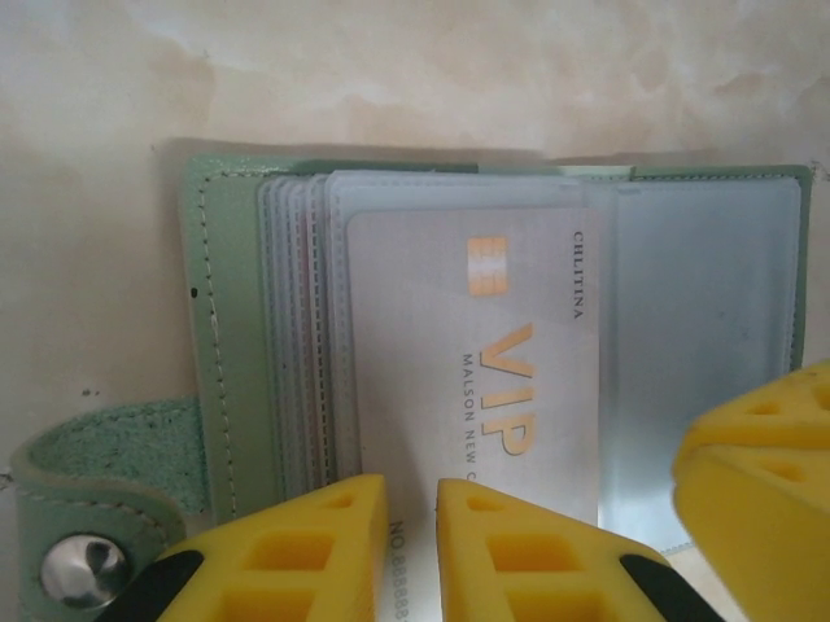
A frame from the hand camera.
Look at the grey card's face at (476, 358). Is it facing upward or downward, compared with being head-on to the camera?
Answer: Down.
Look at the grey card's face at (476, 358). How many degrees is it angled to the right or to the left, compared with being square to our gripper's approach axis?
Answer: 23 deg right.
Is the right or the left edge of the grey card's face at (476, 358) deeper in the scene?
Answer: Right.
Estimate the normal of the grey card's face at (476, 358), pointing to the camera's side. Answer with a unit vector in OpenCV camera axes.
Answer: (0.38, 0.12, -0.92)
